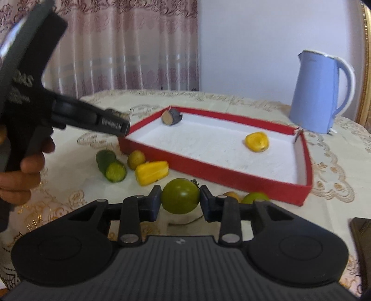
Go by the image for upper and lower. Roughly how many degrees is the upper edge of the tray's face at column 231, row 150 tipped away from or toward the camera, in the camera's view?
57° away
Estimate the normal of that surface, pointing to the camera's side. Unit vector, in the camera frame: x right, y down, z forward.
x=-0.01, y=-0.84, z=-0.55
